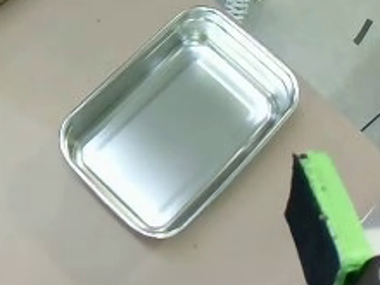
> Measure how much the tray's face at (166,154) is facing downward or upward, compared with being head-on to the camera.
13 degrees up
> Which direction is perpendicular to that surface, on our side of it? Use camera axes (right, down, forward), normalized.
[0.14, -0.25, -0.96]
